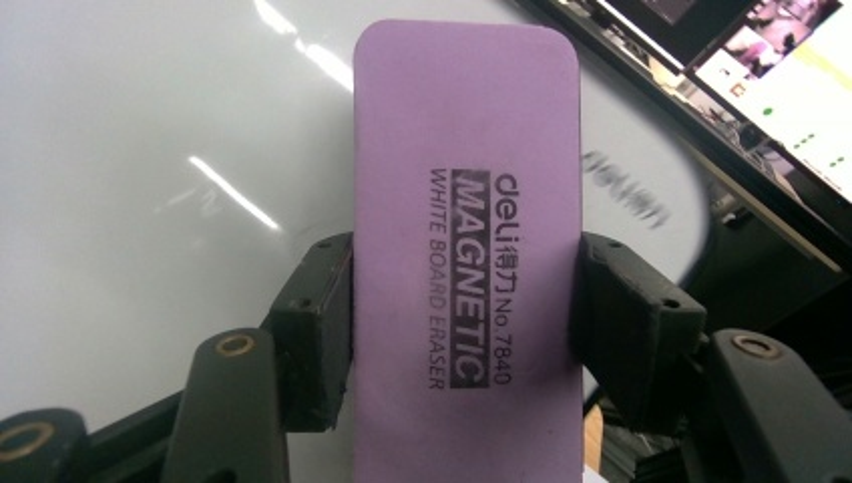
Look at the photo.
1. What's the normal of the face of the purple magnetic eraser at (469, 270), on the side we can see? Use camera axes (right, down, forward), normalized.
[0.04, 0.04, -1.00]
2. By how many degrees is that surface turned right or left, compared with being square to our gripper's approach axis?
2° right.
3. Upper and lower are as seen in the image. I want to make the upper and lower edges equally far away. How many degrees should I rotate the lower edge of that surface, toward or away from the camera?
Turn it 6° toward the camera.
